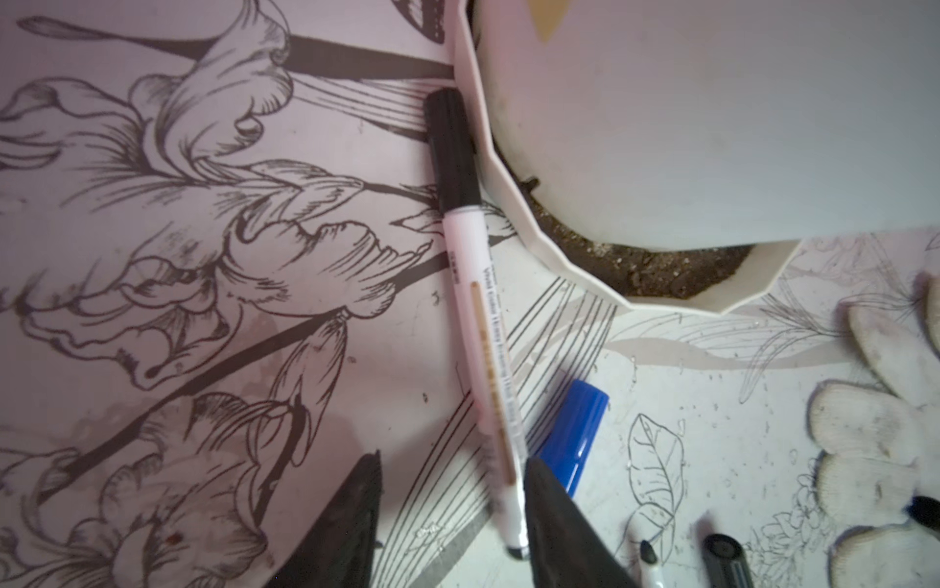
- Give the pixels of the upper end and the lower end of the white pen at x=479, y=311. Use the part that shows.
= x=438, y=90 and x=523, y=558
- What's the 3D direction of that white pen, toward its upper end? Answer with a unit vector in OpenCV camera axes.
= x=-0.19, y=-0.98, z=-0.07
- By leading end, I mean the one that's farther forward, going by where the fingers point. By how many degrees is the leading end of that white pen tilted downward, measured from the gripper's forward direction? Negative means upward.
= -66
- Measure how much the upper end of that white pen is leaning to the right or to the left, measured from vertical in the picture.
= left by 10 degrees
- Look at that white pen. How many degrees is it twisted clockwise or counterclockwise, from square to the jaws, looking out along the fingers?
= CCW by 12 degrees
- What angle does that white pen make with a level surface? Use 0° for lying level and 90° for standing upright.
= 1 degree
